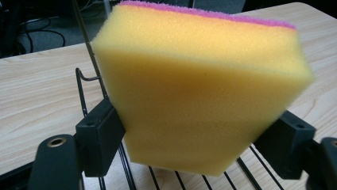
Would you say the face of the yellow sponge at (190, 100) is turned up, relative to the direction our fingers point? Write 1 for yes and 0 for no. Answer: 0
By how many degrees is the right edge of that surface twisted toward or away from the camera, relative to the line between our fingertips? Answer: toward by 9 degrees
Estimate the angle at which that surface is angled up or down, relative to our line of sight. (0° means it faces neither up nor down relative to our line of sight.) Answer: down by 51 degrees
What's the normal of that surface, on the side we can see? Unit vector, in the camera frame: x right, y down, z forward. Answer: (-0.15, 0.75, -0.64)
